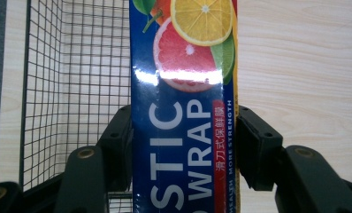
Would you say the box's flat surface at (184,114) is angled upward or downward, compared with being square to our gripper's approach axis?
up
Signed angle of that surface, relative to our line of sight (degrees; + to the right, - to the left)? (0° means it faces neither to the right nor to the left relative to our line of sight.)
4
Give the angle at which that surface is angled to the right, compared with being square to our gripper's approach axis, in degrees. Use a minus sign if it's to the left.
-2
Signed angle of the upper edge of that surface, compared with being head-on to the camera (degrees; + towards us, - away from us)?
0
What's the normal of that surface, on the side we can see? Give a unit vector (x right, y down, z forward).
(0.03, -0.04, -1.00)
